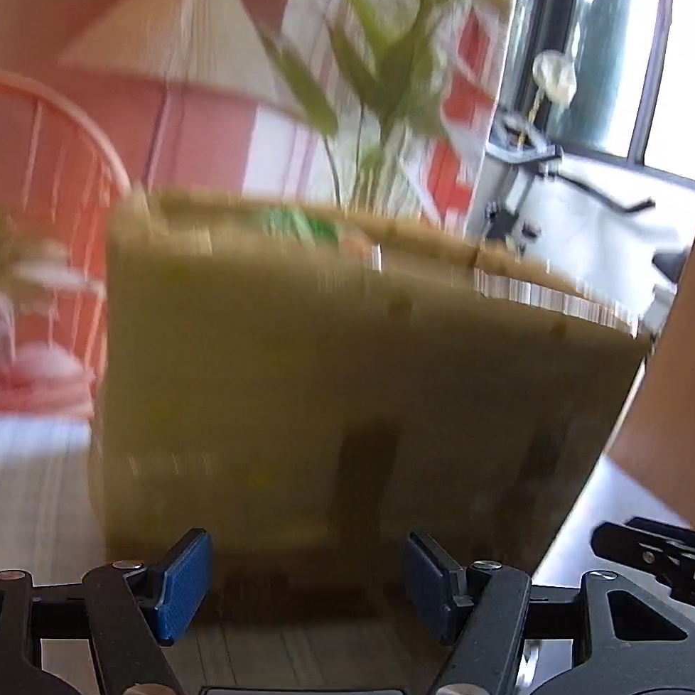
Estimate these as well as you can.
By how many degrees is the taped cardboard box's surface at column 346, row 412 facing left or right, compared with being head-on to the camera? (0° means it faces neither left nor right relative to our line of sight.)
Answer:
right by 20°
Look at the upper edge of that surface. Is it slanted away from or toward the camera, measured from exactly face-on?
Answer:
toward
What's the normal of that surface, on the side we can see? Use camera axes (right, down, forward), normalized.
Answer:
(0.30, 0.40, -0.87)
